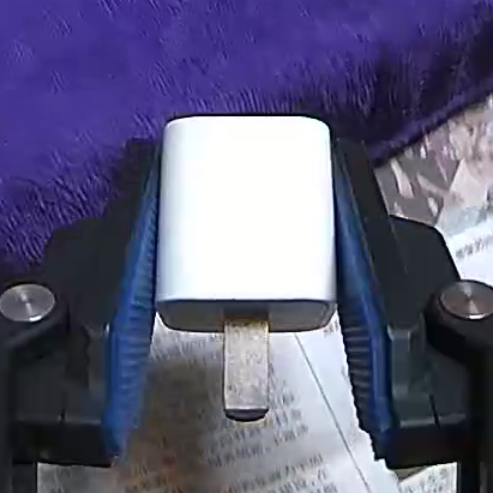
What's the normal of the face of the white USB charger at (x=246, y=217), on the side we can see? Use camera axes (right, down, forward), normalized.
x=-0.01, y=-0.25, z=-0.97
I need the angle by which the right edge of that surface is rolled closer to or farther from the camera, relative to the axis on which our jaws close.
closer to the camera by 2 degrees
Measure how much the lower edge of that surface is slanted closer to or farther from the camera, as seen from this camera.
closer to the camera by 17 degrees
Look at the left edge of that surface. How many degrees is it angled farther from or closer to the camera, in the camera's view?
farther from the camera by 1 degree
